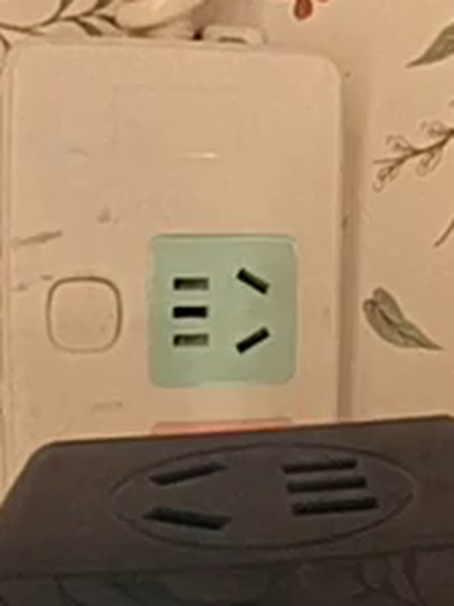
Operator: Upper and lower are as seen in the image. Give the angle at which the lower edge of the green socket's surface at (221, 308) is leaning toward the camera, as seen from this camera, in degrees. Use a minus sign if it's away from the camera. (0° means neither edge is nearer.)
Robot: -6
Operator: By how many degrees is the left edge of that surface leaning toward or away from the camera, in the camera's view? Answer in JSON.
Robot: {"direction": "toward", "degrees": 13}
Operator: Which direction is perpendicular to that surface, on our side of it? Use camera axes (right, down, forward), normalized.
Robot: x=0.23, y=0.09, z=-0.97
